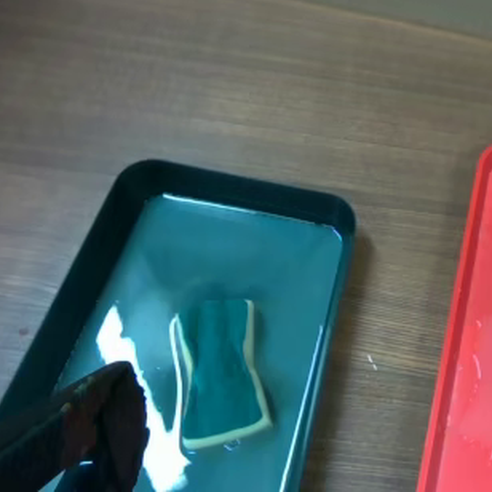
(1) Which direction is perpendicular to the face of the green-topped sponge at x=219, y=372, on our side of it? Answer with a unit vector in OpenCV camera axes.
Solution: (-0.12, -0.42, -0.90)
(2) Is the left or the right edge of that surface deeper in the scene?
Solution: left
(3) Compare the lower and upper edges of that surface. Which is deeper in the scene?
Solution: upper
